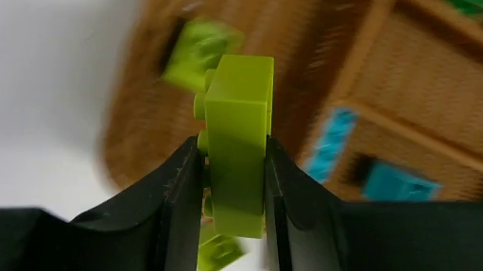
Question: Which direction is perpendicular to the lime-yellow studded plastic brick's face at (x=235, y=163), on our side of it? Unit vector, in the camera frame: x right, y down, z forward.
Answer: (-0.11, 0.61, -0.78)

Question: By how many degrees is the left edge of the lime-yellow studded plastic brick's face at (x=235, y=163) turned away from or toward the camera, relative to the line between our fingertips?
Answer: 6 degrees away from the camera

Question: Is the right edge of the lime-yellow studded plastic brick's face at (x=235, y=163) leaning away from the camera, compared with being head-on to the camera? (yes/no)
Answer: No

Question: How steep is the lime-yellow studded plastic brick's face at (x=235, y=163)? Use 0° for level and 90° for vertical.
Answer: 26 degrees

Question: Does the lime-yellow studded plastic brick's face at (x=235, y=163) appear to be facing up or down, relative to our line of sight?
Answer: Down

